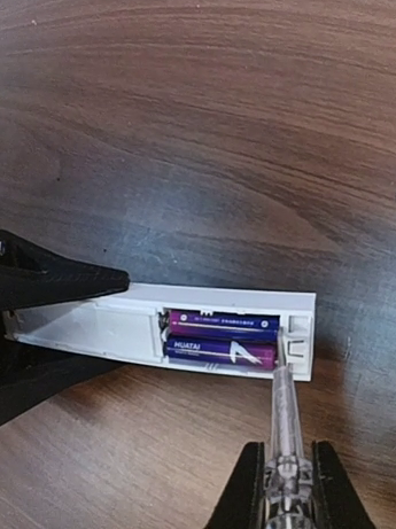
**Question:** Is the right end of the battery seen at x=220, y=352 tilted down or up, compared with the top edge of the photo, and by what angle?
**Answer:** Down by 7°

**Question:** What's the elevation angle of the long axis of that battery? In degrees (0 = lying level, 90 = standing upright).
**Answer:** 6°

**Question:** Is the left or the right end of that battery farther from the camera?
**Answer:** Left

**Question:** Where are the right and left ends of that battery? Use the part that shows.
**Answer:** x=275, y=358 and x=165, y=345

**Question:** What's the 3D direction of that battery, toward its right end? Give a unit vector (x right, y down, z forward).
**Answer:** x=0.95, y=0.07, z=-0.30

